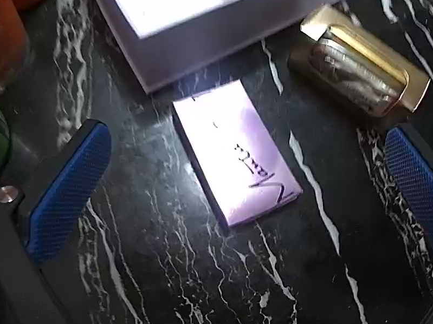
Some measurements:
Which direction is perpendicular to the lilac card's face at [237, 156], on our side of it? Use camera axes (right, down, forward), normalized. x=0.07, y=-0.32, z=-0.95
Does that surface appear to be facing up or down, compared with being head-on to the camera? Up
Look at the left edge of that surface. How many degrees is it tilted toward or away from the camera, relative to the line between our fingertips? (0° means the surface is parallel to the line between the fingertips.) 8° toward the camera
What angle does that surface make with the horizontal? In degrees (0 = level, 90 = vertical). 1°
